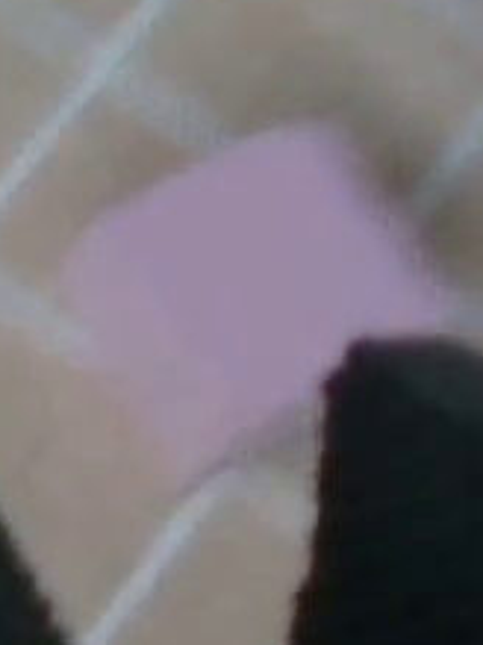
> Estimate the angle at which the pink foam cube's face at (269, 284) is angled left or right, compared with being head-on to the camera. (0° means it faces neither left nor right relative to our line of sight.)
13° right
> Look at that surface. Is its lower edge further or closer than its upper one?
closer
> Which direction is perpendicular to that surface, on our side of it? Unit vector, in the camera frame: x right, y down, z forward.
(0.21, -0.28, -0.94)
